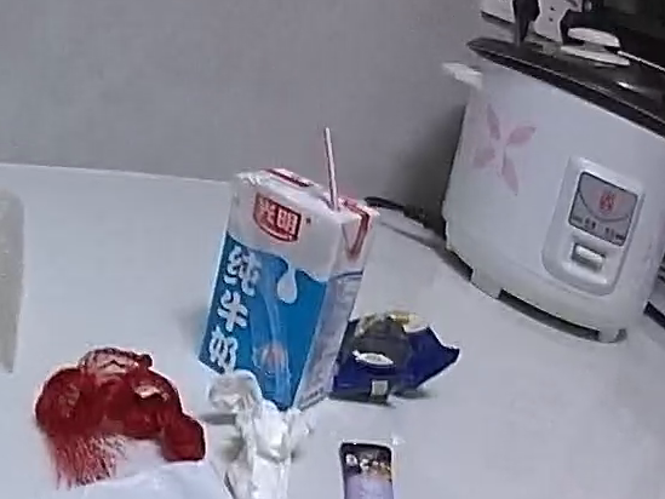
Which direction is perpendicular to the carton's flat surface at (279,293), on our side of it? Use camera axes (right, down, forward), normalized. (-0.50, 0.14, -0.85)
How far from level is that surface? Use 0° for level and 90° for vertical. 90°
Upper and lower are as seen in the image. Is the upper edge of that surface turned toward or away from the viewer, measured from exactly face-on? Toward
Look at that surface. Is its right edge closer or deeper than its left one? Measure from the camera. Closer
